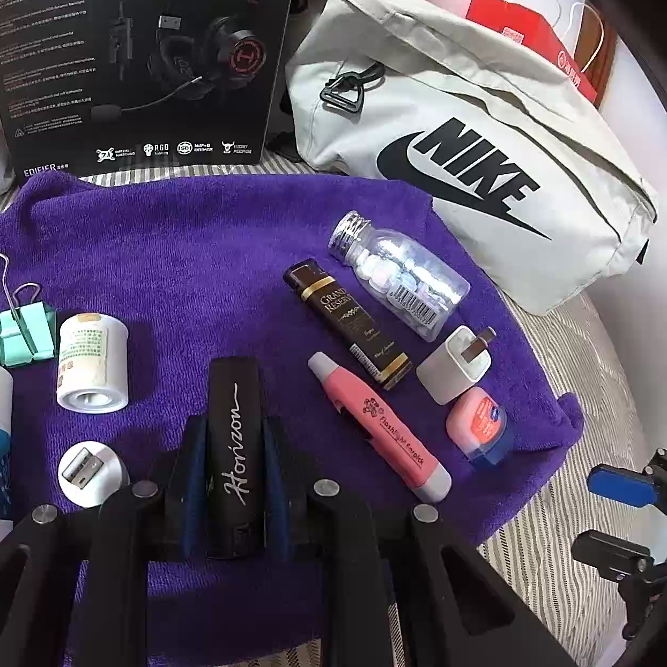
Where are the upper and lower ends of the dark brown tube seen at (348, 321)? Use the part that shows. (291, 264) and (401, 380)
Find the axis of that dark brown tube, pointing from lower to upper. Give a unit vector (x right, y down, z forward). x=-0.67, y=-0.71, z=0.21
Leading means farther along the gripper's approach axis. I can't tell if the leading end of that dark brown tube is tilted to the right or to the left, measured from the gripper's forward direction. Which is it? Left
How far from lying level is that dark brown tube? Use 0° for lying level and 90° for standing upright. 1 degree
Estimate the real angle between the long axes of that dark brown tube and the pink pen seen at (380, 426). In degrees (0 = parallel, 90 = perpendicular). 4 degrees
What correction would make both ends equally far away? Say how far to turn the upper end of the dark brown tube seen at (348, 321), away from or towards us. Turn it towards us by 12 degrees
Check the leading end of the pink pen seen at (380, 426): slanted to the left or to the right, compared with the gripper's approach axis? Left
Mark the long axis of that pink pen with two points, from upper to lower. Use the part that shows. (313, 355) and (444, 498)
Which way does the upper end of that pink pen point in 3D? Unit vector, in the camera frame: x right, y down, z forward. x=-0.71, y=-0.69, z=0.15
